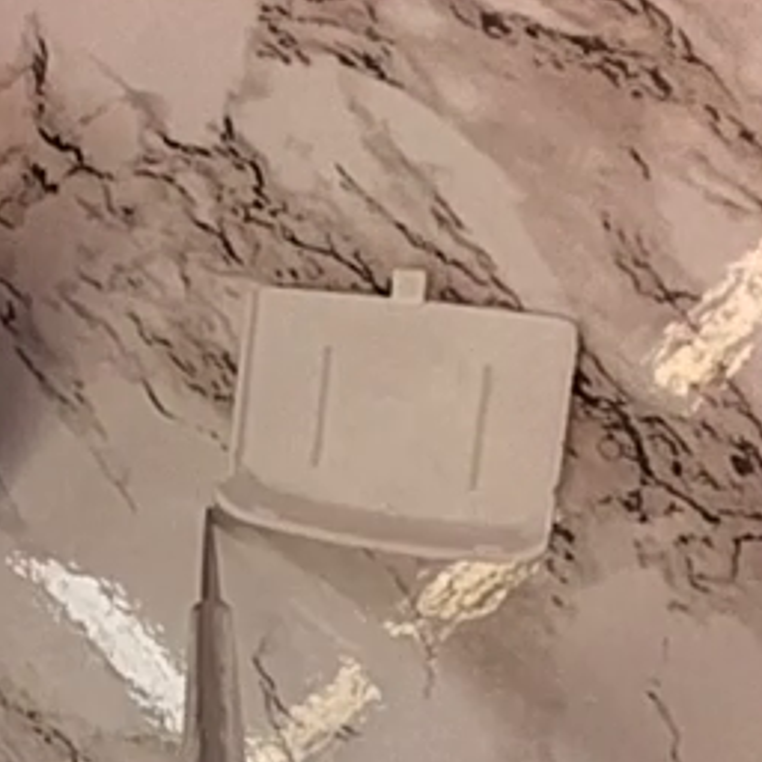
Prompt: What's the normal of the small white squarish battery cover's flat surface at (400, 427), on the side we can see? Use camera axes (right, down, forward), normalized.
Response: [-0.20, -0.08, -0.98]

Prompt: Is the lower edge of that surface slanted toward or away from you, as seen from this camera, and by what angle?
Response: toward by 2 deg

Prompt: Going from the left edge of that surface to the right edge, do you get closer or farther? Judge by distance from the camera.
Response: closer

